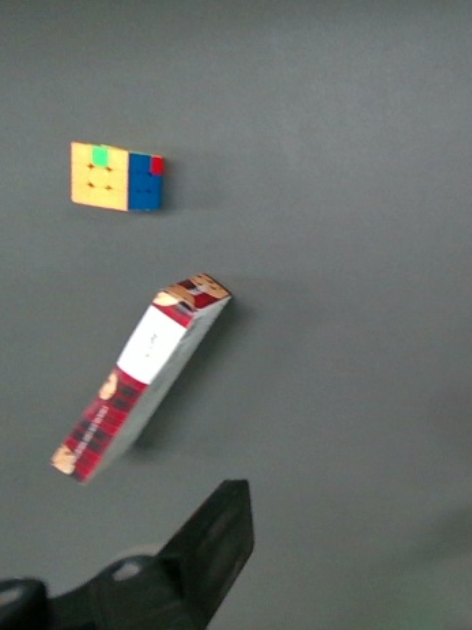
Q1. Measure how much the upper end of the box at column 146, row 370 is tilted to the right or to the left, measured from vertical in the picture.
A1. 32° right

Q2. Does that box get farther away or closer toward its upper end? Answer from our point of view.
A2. closer

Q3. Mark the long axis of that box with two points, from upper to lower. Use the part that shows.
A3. column 206, row 274 and column 77, row 480

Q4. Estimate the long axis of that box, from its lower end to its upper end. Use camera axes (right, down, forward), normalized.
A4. [0.48, -0.78, -0.41]

